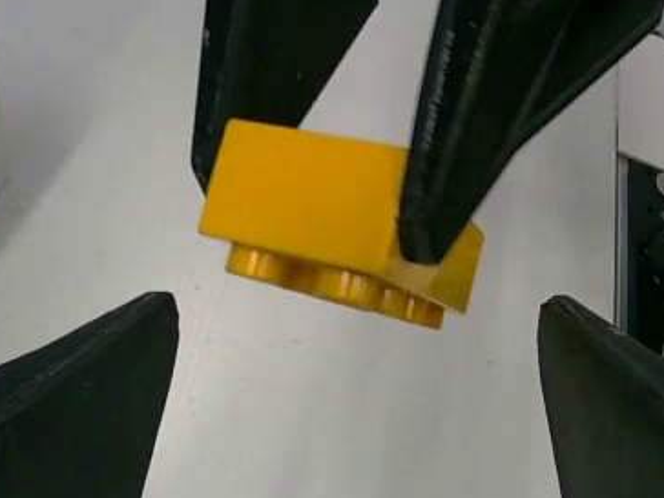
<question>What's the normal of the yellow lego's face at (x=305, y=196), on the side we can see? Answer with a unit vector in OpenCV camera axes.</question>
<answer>(-0.33, -0.11, -0.94)</answer>
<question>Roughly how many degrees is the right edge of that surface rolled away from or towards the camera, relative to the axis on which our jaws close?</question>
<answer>15° towards</answer>
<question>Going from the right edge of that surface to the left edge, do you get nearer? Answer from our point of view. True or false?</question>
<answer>False</answer>
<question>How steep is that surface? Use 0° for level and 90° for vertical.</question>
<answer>41°</answer>
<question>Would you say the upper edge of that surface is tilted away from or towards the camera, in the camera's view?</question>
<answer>Away</answer>
